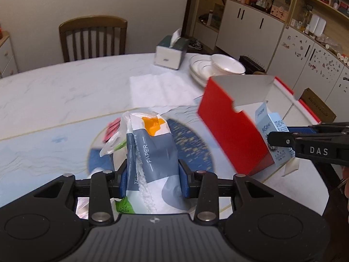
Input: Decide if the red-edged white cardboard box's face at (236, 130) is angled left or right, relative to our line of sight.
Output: Left.
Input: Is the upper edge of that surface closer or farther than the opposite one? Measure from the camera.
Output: Closer.
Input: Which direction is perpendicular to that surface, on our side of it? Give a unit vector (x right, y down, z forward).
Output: (-0.90, 0.18, -0.40)
